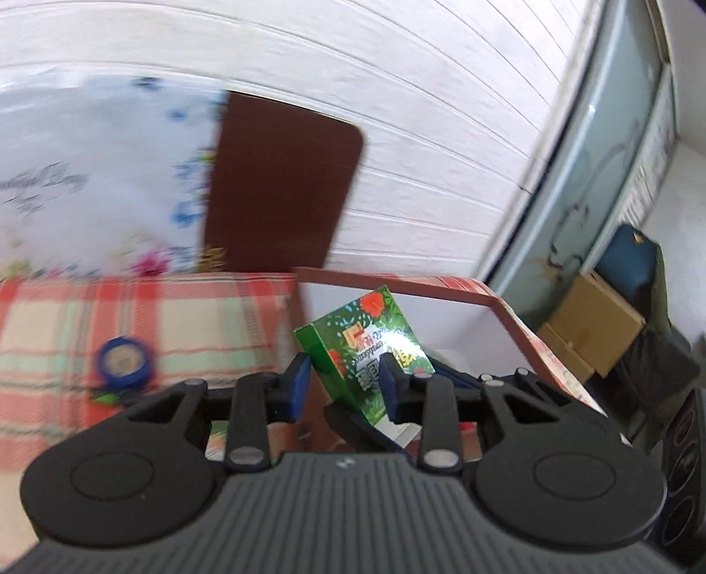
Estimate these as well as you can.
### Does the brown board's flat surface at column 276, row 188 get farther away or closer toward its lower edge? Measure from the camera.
farther away

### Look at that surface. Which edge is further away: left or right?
right

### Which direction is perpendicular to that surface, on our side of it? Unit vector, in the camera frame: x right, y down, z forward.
x=0.50, y=0.56, z=-0.66

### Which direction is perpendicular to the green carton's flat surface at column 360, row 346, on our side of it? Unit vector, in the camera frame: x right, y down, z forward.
x=0.51, y=-0.35, z=-0.79

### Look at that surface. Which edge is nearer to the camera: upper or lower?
lower

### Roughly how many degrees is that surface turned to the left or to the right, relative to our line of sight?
right by 33 degrees

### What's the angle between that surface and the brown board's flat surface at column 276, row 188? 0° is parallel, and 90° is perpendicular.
55 degrees

